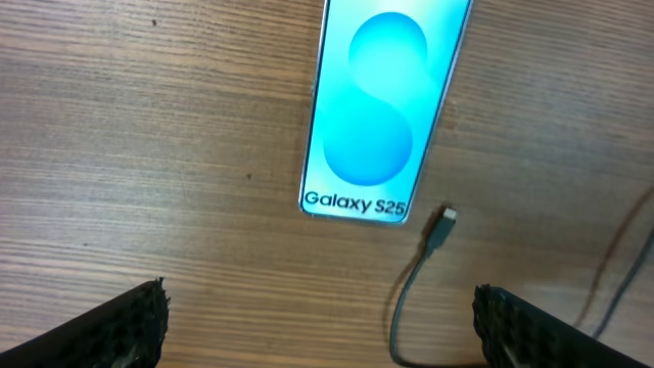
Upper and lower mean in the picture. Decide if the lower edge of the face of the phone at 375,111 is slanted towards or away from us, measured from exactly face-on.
Away from us.
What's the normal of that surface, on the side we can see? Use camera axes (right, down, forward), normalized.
x=0.02, y=0.44, z=-0.90
